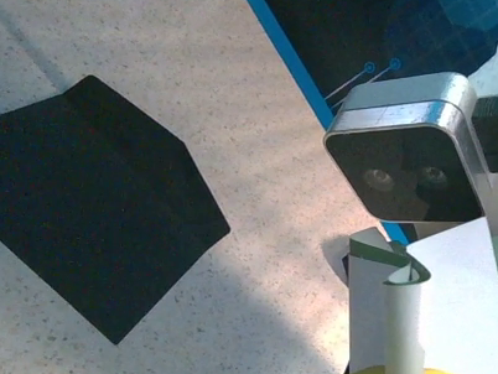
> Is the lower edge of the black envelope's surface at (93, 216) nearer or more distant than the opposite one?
nearer
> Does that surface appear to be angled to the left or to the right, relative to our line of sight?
to the right
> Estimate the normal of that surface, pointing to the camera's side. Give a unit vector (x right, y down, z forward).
x=0.64, y=-0.46, z=-0.62
